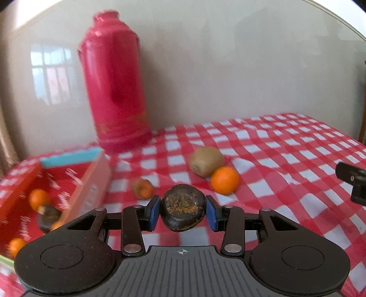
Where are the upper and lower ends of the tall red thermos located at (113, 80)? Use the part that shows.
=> (104, 10) and (128, 150)
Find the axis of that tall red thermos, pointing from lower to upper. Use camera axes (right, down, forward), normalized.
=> (-0.11, -0.89, -0.43)
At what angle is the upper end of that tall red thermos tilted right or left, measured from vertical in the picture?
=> 10° left.
